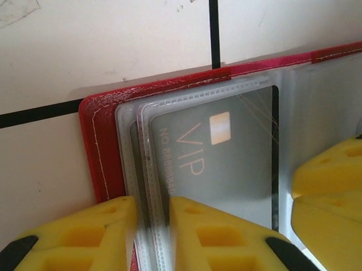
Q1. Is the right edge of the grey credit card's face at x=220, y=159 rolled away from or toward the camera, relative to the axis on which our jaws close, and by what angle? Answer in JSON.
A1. {"direction": "away", "degrees": 23}

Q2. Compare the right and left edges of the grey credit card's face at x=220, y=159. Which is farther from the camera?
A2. right

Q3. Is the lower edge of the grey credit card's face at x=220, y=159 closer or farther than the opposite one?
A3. farther

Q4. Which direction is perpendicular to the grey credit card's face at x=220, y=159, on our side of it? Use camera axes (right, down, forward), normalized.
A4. (0.49, 0.26, -0.83)

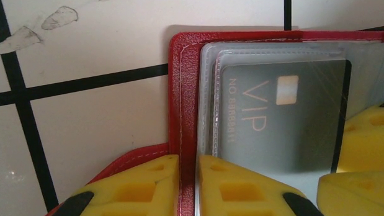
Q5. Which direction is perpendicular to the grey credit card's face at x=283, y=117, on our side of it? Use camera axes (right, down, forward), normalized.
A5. (0.29, 0.30, -0.91)

